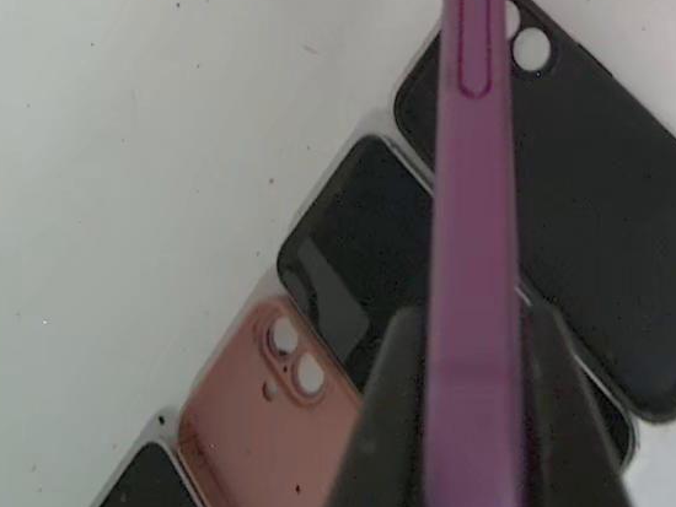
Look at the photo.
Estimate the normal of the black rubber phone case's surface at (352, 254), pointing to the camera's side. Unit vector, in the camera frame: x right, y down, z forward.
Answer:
x=-0.51, y=0.09, z=-0.86
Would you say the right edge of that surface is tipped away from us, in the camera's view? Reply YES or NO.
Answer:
NO
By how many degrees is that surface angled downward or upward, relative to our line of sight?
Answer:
down by 6°
